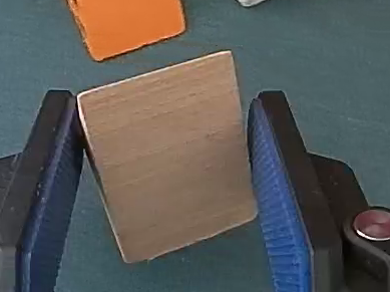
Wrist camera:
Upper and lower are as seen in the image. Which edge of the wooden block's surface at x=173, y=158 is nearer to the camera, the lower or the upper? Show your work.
Normal (right, down, forward): x=0.29, y=0.44, z=-0.85
Result: the upper edge
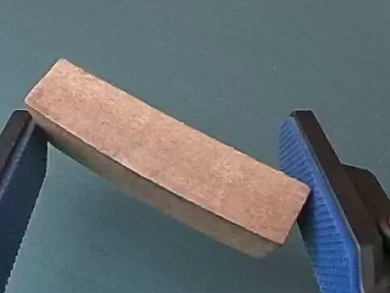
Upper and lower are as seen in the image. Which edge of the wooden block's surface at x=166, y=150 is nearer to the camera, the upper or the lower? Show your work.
Normal (right, down, forward): x=0.04, y=-0.32, z=-0.95
Result: the lower edge
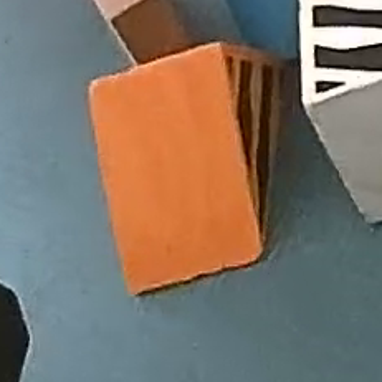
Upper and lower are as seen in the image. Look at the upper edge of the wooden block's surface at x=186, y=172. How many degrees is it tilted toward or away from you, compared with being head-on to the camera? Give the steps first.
Normal (right, down, forward): x=-0.42, y=0.06, z=-0.91
Result: 2° toward me
